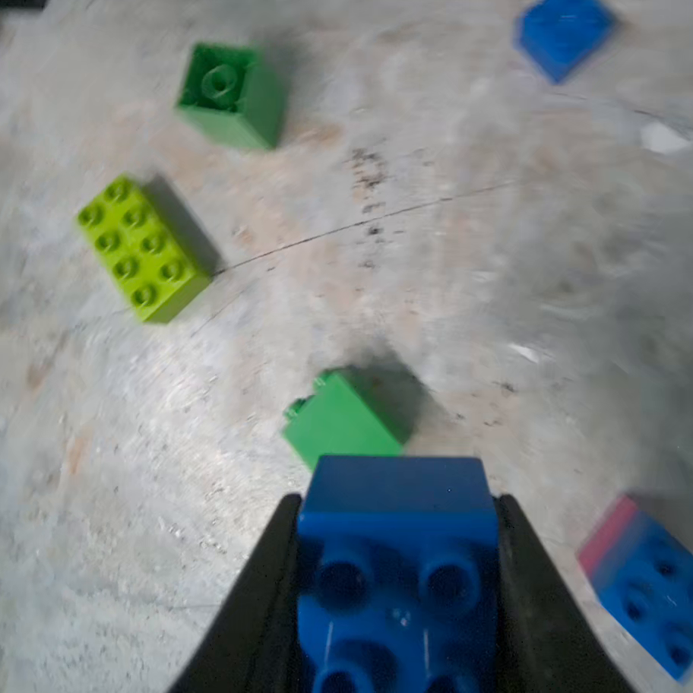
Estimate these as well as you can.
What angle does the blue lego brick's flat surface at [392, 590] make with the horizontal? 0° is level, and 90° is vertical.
11°
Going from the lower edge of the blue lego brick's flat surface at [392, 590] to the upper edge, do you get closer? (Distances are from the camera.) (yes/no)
Yes
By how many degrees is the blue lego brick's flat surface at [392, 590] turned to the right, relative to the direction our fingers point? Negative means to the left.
4
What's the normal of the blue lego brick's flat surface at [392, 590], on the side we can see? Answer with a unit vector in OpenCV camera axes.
(-0.03, 0.08, -1.00)
